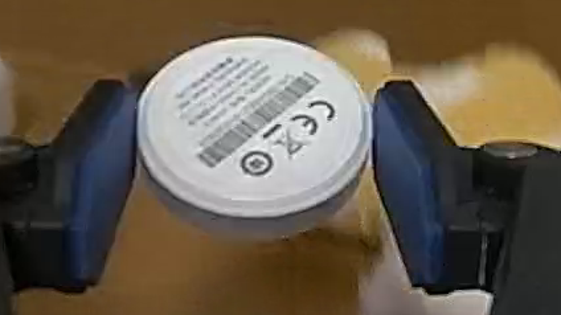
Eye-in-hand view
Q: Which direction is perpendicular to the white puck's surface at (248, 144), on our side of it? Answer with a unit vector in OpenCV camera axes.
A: (-0.03, -0.62, -0.79)
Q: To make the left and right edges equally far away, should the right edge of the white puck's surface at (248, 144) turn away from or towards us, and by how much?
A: turn it away from us by 4°
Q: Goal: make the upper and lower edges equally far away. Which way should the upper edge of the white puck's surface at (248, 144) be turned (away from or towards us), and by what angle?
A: turn it towards us by 39°
